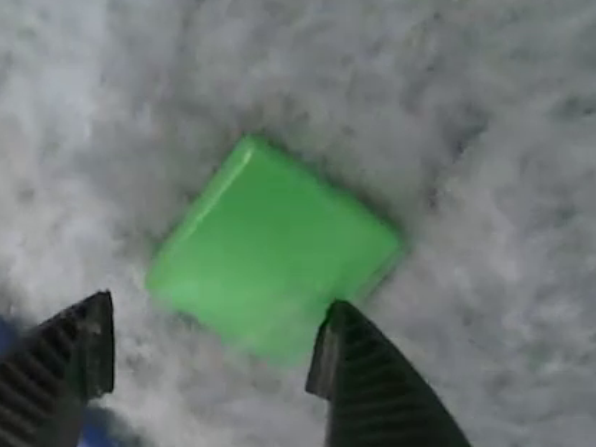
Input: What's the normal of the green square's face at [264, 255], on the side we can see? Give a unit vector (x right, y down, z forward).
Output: (0.14, 0.51, -0.85)
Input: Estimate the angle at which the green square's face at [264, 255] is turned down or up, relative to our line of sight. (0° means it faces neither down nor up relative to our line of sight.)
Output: Down by 34 degrees.
